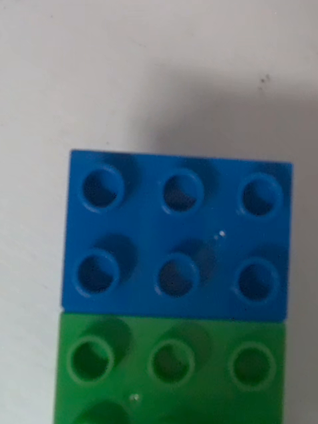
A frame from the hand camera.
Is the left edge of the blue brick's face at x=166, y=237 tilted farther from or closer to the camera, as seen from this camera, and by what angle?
Farther from the camera by 2°
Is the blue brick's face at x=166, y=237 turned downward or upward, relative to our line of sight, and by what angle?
Upward by 5°
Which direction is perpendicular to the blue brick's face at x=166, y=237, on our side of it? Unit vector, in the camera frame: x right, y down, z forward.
x=-0.05, y=-0.14, z=-0.99
